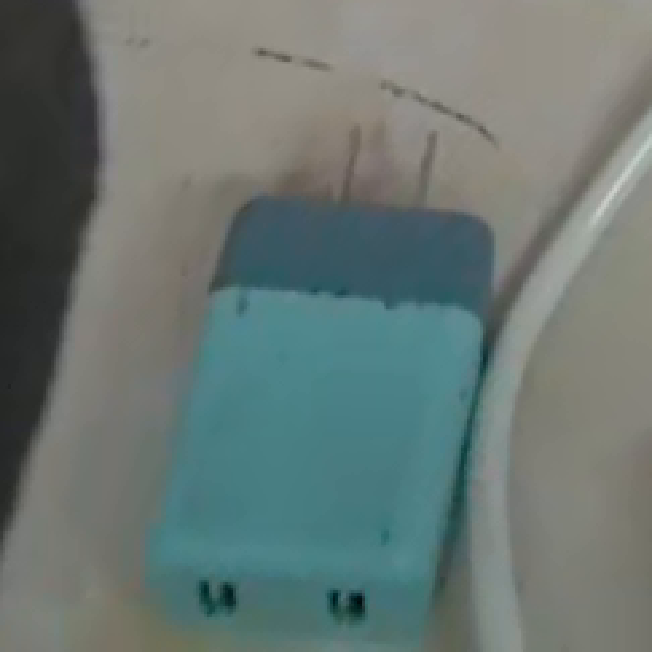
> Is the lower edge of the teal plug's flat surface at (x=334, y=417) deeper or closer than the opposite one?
Closer.
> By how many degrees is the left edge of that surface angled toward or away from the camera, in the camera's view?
5 deg away.
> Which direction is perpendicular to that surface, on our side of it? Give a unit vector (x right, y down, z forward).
x=-0.08, y=-0.34, z=-0.94
